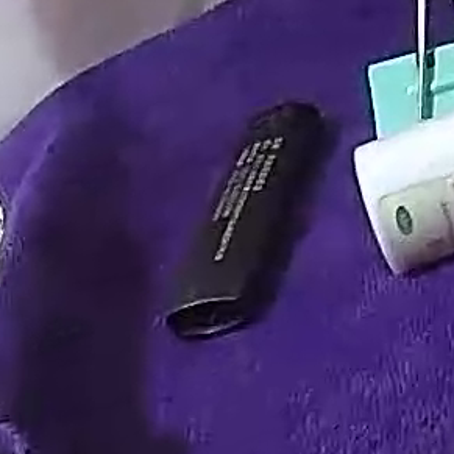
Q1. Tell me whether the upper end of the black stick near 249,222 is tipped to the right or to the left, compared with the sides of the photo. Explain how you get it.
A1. Ends: upper 300,100; lower 205,347
Result: to the right

